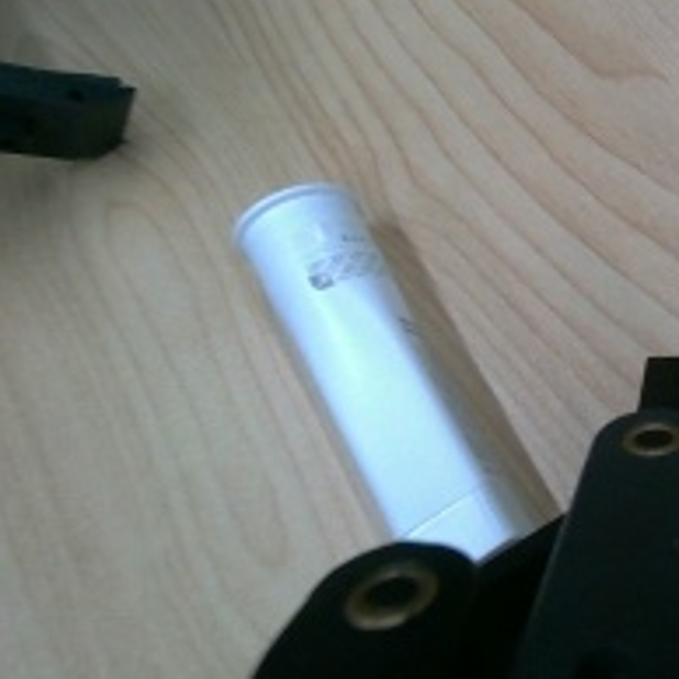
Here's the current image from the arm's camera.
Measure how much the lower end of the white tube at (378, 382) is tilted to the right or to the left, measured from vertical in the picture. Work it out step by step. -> Ends: lower (473, 567); upper (281, 191)
Result: Right by 27°
